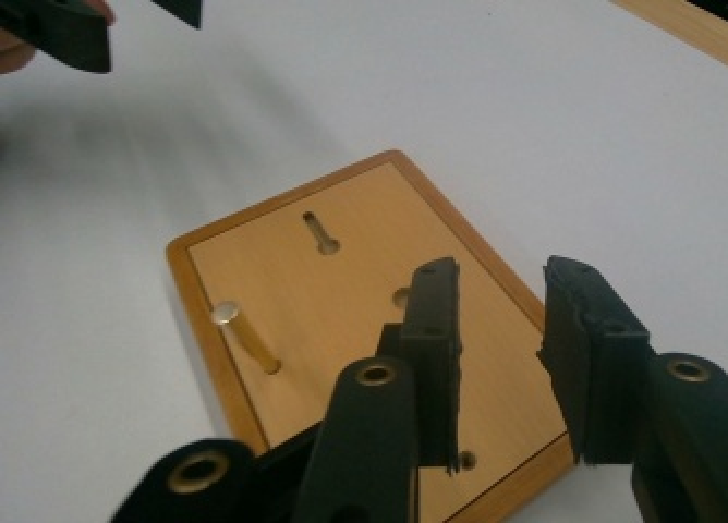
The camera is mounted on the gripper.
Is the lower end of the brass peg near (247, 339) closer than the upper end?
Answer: no
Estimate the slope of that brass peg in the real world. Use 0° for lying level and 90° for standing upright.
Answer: 87 deg
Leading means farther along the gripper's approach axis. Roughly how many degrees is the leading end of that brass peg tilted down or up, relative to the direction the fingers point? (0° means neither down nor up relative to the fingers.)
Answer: 54 deg down
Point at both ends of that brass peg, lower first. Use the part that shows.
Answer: (277, 372) and (217, 305)
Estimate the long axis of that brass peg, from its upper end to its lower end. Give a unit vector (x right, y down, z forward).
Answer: (0.21, 0.59, 0.78)
